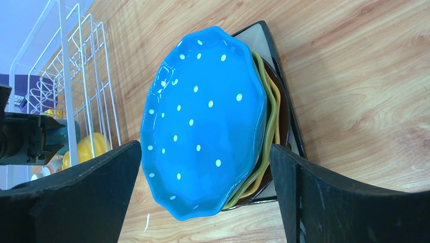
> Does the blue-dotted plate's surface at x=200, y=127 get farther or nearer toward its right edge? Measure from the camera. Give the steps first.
Normal (right, down, forward): [-0.72, -0.15, -0.68]
Result: Nearer.
